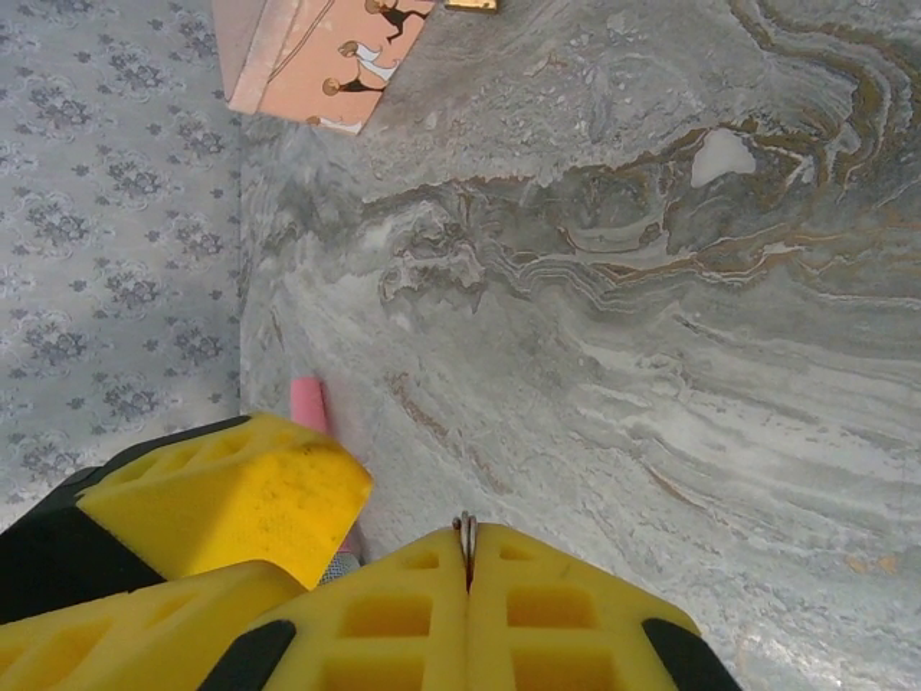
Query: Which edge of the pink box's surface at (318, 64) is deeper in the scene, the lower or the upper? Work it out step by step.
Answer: Normal (right, down, forward): [0.28, 0.90, -0.32]
Result: lower
